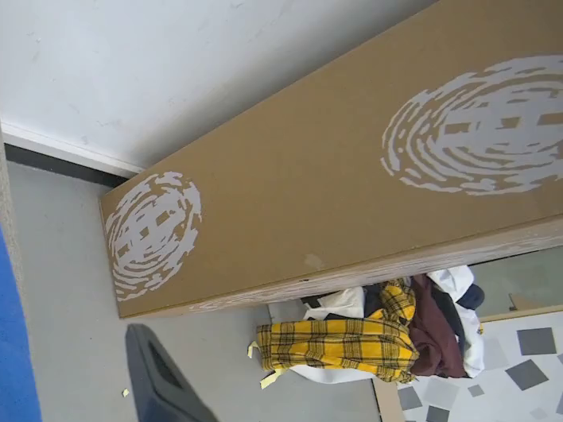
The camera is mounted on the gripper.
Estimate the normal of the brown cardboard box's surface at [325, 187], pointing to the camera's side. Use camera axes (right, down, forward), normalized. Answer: x=-0.42, y=-0.18, z=-0.89
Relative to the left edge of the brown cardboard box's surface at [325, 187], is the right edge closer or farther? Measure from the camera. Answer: Closer.
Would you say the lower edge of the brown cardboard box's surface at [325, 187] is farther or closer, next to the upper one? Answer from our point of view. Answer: Closer.
